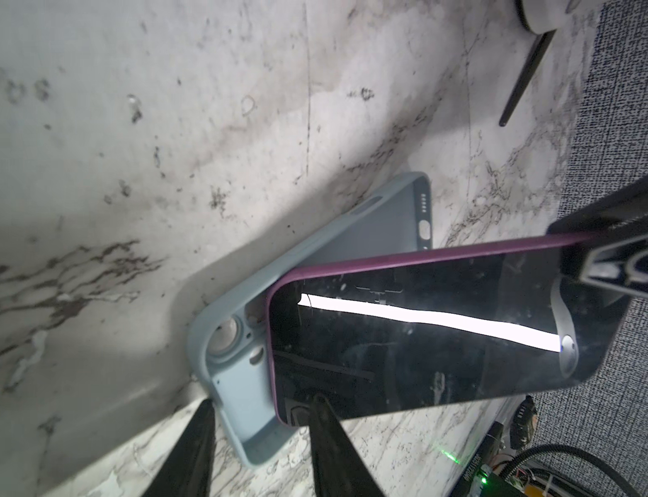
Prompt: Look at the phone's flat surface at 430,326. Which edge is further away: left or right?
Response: The right edge

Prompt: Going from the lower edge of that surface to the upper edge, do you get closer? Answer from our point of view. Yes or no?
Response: Yes

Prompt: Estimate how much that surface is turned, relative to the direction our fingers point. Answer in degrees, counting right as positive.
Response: 5

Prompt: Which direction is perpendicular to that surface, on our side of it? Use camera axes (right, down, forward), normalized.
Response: [0.31, 0.22, -0.93]

